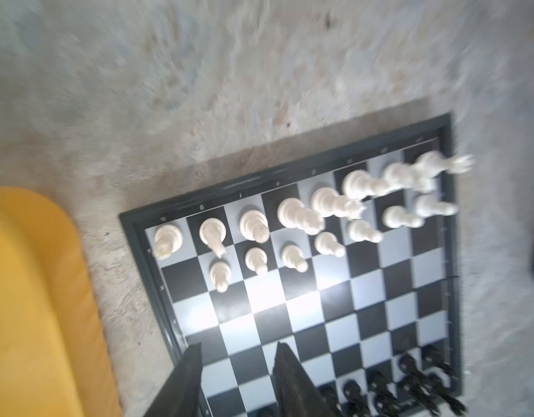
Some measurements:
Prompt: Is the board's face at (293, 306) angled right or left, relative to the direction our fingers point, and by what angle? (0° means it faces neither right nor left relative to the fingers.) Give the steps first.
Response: Normal (right, down, forward): (0.24, 0.15, -0.96)
Fingers: (-0.12, -0.40, 0.91)
Result: right by 7 degrees

